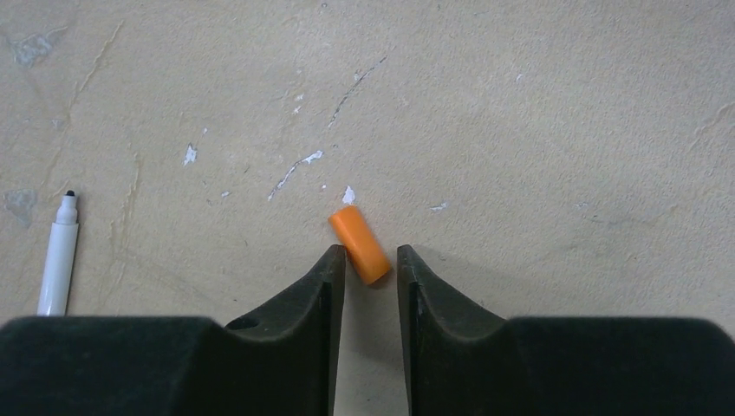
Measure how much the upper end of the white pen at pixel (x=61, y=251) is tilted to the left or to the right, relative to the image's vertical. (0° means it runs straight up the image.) right by 9°
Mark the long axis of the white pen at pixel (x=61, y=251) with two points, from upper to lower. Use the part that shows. (x=71, y=190) and (x=51, y=315)
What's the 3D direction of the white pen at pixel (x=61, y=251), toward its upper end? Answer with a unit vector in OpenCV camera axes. [0.22, -0.97, -0.06]
